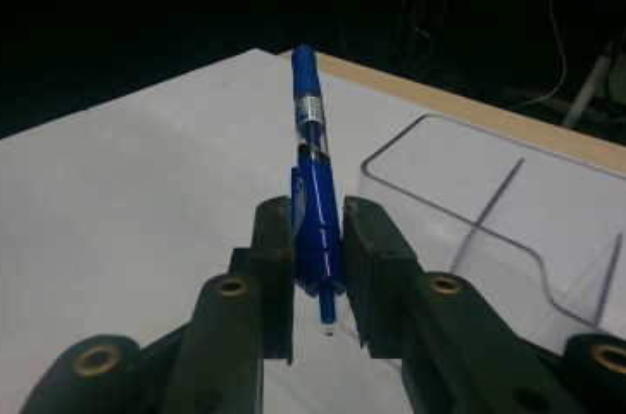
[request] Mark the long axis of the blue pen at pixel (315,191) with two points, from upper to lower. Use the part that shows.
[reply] (304,45) and (324,334)
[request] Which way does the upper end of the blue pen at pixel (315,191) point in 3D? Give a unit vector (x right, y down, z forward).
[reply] x=-0.05, y=-0.81, z=0.59
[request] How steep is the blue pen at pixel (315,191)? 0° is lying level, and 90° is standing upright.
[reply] 12°.
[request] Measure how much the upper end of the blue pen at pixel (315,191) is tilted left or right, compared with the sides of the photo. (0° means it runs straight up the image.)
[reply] 4° left.
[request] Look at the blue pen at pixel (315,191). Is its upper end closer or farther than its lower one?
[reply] Farther.
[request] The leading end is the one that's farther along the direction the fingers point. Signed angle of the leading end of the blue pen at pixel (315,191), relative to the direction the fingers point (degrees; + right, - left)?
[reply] 0
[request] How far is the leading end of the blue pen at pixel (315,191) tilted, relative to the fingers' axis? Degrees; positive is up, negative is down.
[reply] 36
